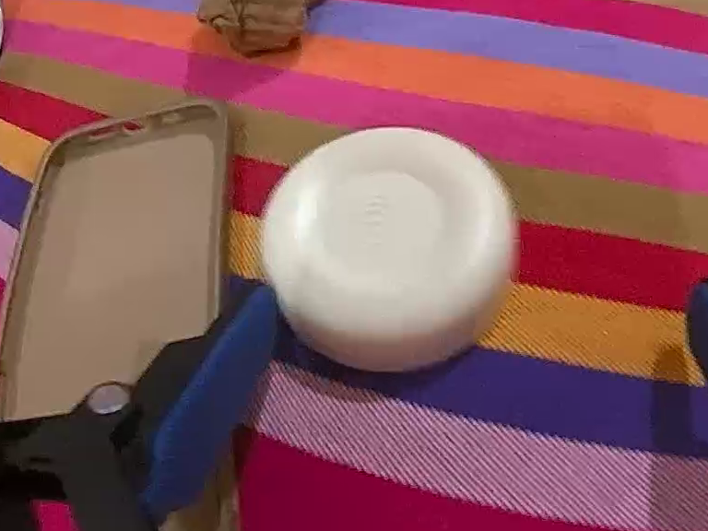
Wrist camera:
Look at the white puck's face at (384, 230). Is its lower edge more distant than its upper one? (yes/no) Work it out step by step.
Normal (right, down, forward): (-0.26, -0.44, -0.86)
Result: no
